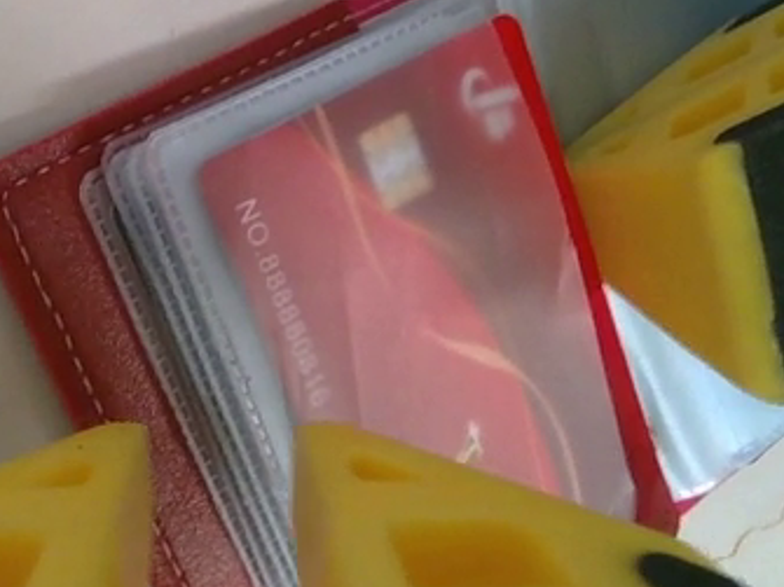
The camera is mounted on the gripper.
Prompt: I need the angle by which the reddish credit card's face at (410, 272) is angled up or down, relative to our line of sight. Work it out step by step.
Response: Normal (right, down, forward): x=0.58, y=0.12, z=-0.80
Result: Down by 7°

